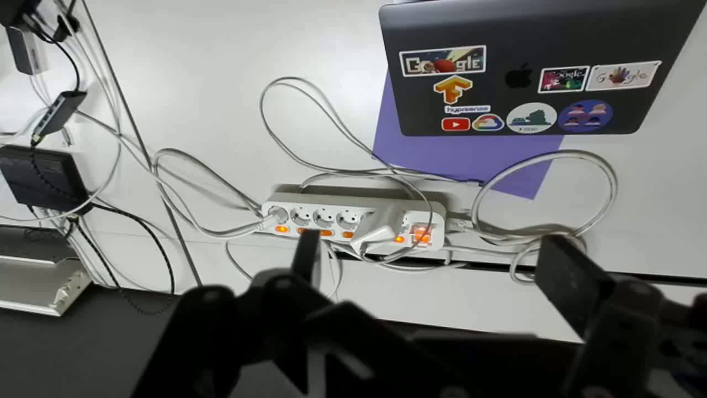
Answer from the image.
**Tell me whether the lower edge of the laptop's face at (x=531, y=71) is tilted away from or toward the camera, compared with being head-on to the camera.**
away

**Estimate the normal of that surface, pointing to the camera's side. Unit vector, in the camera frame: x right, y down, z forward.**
(-0.18, 0.84, -0.51)

